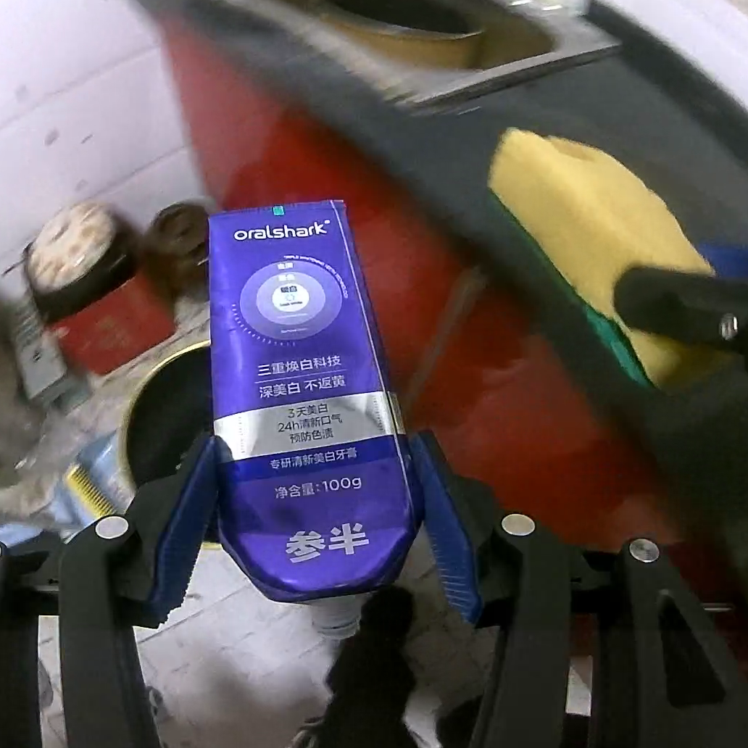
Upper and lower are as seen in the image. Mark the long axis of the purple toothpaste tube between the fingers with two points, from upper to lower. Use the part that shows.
278,204 and 331,612
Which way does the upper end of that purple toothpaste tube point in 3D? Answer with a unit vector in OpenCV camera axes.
x=-0.19, y=-0.88, z=0.44
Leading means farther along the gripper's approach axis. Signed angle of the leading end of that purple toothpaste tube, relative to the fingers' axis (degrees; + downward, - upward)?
-41
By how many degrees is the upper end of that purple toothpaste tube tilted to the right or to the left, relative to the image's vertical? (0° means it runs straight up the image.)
To the left by 7 deg
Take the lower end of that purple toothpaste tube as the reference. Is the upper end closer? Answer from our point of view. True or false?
False
